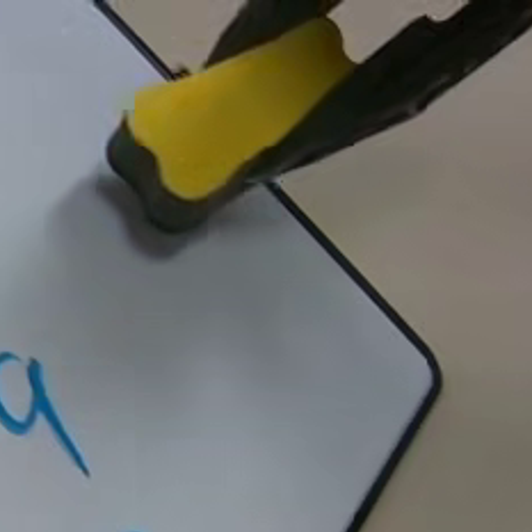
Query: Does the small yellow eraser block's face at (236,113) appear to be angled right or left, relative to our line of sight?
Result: Right
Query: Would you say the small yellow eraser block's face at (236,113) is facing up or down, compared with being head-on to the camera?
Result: Up
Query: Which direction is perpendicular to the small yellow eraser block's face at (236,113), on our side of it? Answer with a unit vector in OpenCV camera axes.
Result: x=0.42, y=-0.41, z=-0.81
